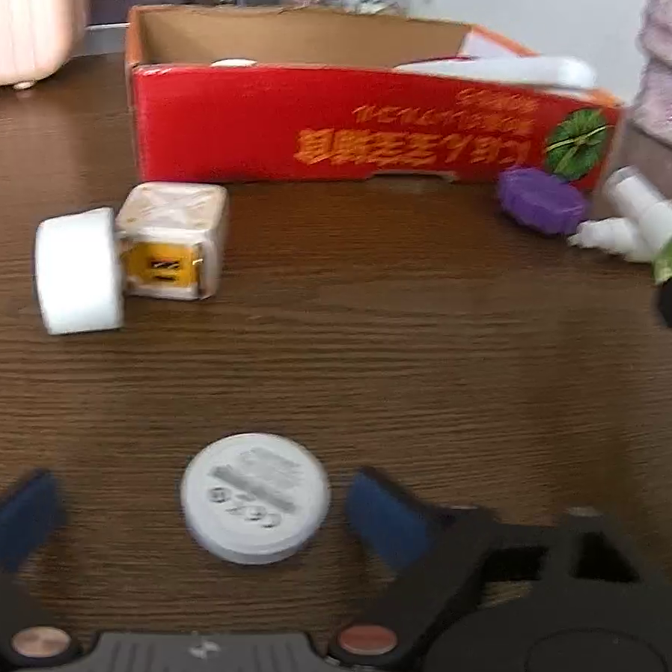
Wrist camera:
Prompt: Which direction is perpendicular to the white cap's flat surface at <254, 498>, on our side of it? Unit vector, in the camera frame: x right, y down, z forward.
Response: (0.16, -0.70, -0.69)

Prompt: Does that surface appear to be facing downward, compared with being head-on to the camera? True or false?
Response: false

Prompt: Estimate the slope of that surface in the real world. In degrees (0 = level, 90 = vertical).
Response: 3°

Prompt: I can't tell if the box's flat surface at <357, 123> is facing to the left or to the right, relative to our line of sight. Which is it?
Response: right

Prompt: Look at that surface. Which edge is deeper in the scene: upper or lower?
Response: lower

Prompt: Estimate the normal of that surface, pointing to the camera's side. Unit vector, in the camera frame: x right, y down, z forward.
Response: (0.27, 0.71, -0.65)

